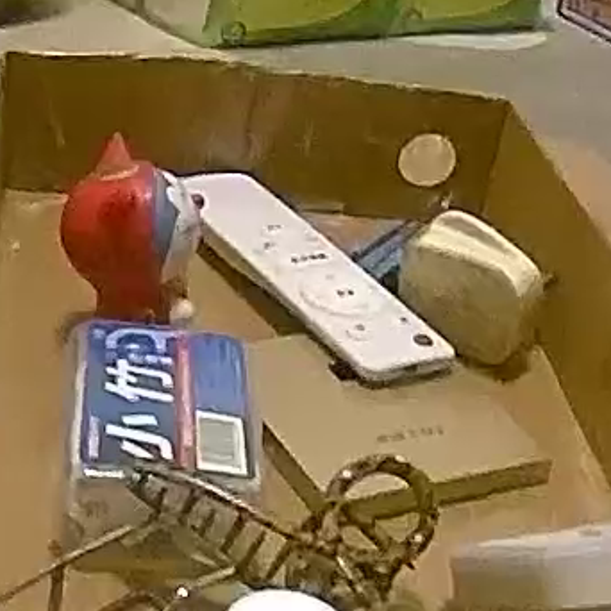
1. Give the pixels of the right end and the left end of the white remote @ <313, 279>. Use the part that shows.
<432, 388> and <192, 173>
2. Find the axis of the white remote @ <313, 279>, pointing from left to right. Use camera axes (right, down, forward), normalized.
[0.53, 0.50, -0.68]
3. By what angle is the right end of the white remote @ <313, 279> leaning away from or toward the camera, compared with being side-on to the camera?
Toward the camera by 44°
